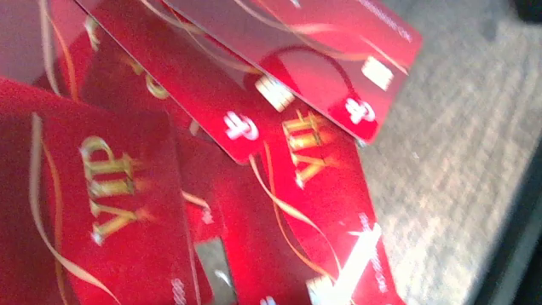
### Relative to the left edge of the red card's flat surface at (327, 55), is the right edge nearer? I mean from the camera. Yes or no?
no

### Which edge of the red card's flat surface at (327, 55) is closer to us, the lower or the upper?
lower

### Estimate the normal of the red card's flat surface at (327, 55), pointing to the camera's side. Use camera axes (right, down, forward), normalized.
[0.25, -0.26, -0.93]

